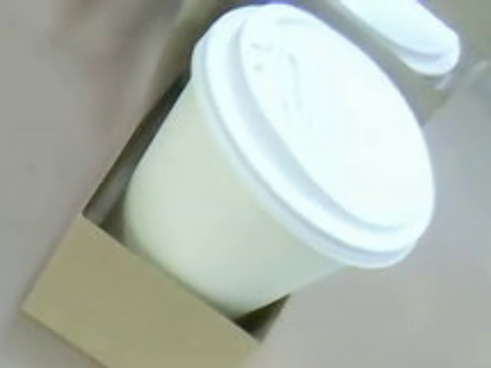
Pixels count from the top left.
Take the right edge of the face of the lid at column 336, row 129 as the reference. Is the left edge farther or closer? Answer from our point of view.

closer

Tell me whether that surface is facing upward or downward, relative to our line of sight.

up

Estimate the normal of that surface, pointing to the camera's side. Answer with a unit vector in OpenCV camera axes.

[0.55, -0.44, -0.71]

